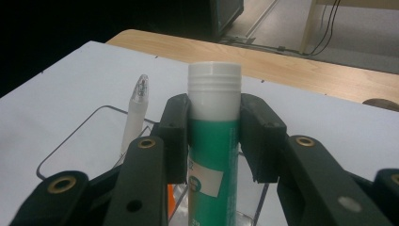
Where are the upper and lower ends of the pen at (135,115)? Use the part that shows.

(146,75) and (124,156)

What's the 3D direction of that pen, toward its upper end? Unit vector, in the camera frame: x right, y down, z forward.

(0.36, -0.82, -0.45)

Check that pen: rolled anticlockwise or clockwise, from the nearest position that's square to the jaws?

Clockwise.

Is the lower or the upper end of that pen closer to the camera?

Upper.

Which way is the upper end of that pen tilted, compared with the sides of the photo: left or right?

Right.

